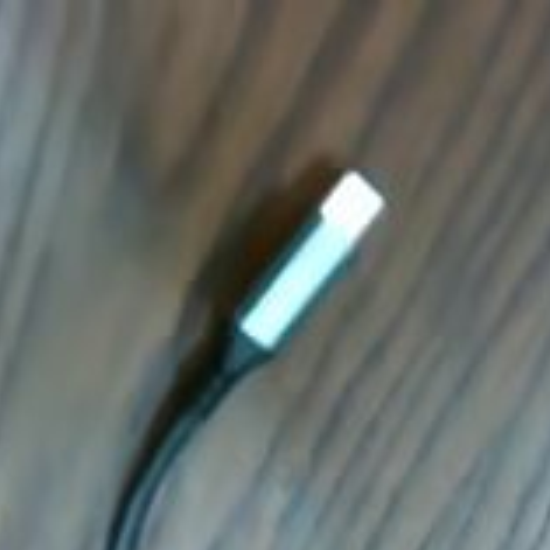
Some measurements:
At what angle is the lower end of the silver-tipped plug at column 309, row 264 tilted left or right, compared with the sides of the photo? 38° left
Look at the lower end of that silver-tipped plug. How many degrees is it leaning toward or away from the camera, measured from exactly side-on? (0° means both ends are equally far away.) 4° away from the camera
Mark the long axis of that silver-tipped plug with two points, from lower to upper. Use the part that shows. column 250, row 340 and column 370, row 185
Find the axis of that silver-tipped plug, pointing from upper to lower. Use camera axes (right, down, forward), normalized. (-0.62, 0.78, 0.09)
